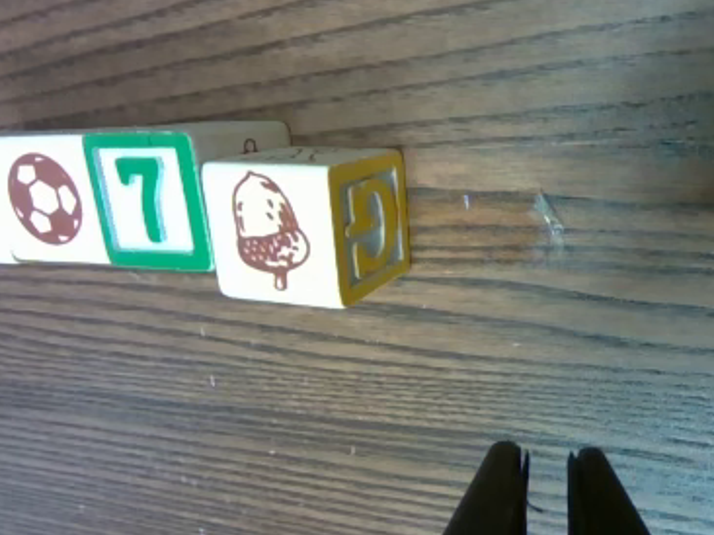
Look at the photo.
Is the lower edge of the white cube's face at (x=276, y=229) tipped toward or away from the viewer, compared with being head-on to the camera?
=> Away from the viewer
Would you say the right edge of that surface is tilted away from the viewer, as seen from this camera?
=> No
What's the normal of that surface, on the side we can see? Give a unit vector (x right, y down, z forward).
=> [-0.52, 0.28, -0.81]
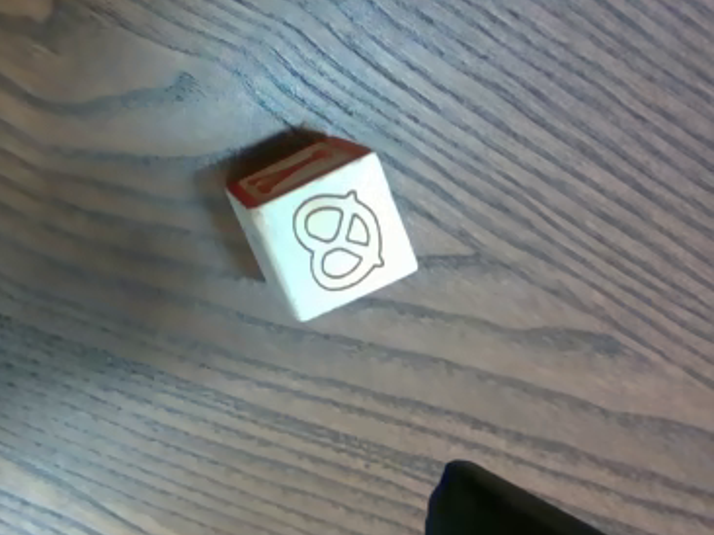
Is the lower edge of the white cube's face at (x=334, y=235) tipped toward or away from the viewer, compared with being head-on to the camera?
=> Away from the viewer
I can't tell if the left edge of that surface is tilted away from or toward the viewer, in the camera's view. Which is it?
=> Toward the viewer
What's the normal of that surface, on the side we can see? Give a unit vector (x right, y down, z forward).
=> [0.33, 0.28, -0.90]
